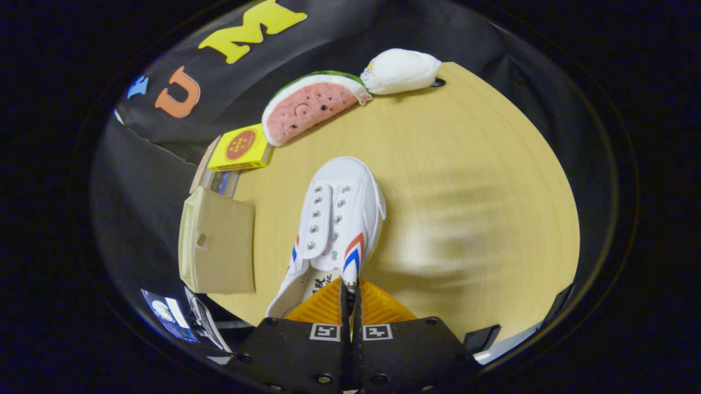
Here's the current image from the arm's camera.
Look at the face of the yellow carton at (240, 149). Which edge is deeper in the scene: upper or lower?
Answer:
the upper edge
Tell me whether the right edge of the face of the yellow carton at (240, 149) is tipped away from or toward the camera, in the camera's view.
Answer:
toward the camera
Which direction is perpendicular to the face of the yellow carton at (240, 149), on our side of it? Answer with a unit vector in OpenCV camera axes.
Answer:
(-0.11, -0.29, -0.95)
